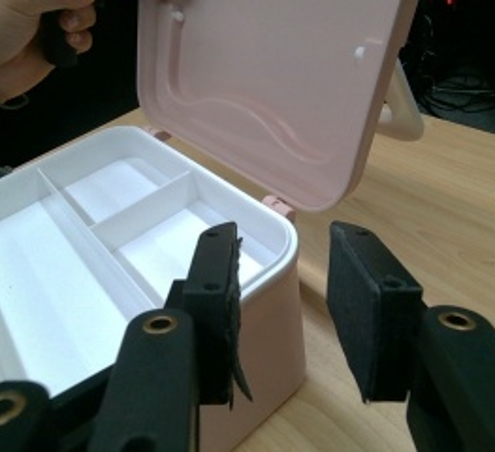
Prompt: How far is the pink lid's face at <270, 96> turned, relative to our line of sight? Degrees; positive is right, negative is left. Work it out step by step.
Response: Normal (right, down, forward): [-0.75, 0.18, -0.64]
Result: -45

